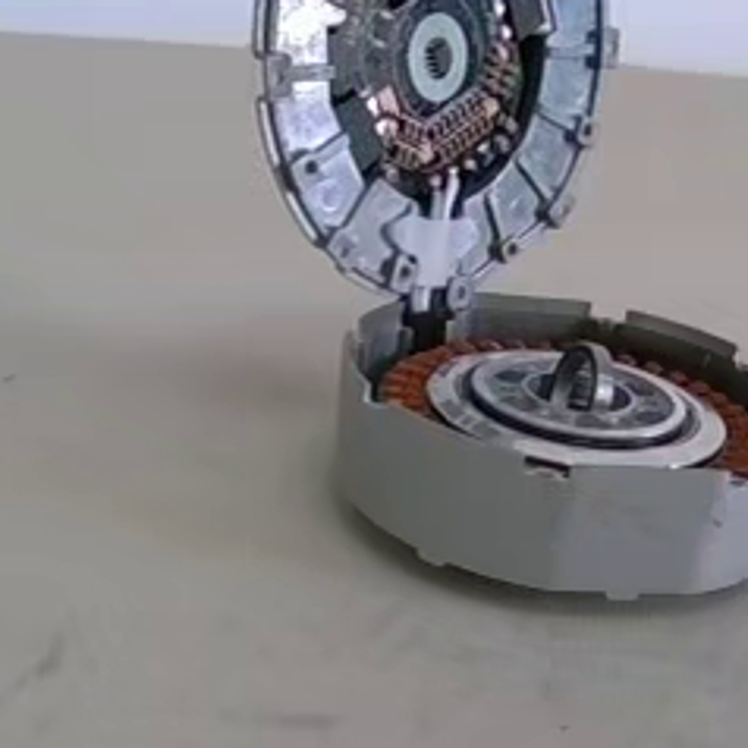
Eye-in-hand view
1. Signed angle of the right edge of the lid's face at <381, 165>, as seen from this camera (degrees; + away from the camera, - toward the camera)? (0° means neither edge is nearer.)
33
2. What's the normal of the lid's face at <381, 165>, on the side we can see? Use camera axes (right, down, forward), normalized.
(0.54, 0.07, -0.84)
